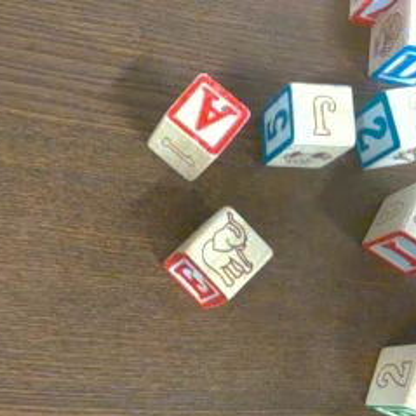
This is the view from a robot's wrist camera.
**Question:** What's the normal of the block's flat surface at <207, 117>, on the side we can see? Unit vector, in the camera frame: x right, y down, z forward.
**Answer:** [0.34, -0.29, -0.89]

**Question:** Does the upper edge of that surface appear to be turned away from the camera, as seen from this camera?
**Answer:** Yes

